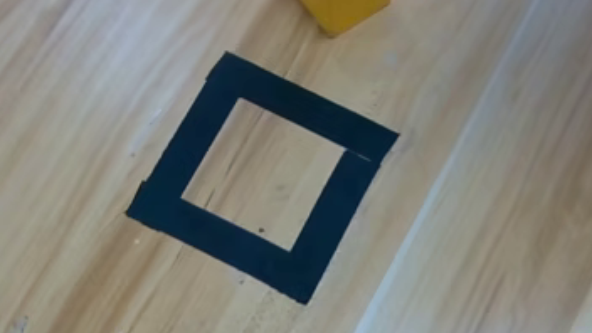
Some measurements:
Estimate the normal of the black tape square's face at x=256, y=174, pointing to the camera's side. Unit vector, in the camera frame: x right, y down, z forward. x=-0.07, y=-0.48, z=-0.88
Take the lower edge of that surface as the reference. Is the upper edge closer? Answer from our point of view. no
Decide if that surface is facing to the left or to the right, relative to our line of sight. left
